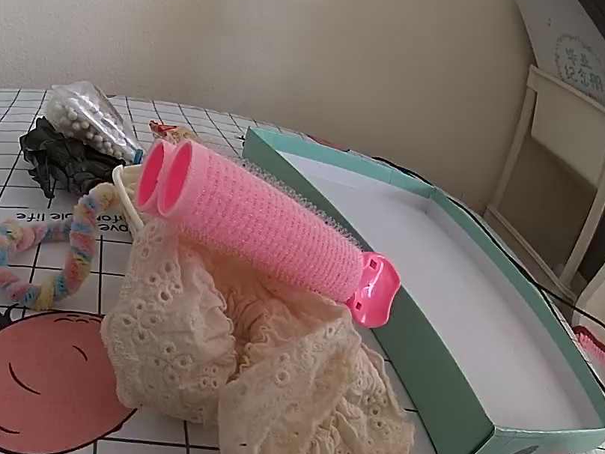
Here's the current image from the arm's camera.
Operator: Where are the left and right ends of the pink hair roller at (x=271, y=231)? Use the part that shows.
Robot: (x=141, y=169) and (x=392, y=309)
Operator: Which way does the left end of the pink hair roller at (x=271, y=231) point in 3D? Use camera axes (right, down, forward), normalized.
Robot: [-0.59, -0.34, -0.73]
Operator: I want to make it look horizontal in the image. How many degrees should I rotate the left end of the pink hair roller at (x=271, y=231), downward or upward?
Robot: turn it 29° downward
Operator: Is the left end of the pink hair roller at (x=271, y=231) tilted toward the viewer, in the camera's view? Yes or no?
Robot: yes
